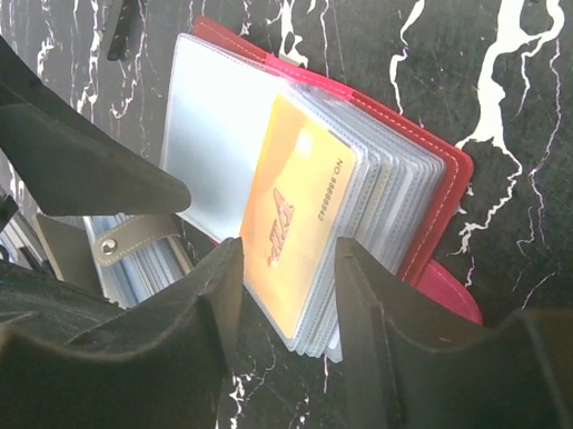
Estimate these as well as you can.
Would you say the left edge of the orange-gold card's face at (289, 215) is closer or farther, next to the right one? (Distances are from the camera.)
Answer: farther
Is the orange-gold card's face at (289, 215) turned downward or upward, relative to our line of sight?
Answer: down
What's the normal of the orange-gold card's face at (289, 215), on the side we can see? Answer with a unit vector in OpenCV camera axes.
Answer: x=-0.82, y=0.10, z=-0.57
